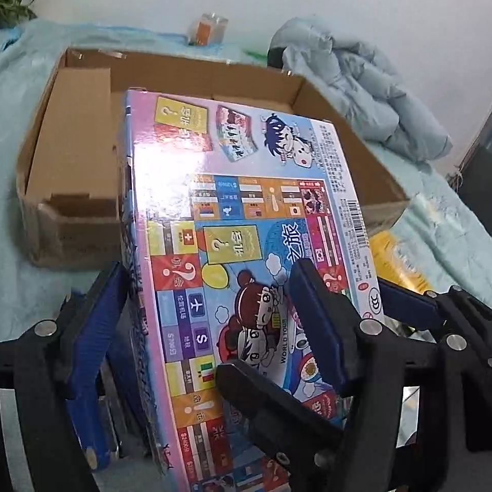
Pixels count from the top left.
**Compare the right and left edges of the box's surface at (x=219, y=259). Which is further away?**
right

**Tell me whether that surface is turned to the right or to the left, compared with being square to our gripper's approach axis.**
right

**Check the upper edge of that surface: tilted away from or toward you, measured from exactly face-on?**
away

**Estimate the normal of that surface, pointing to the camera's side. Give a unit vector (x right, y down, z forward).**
[0.47, -0.21, -0.86]

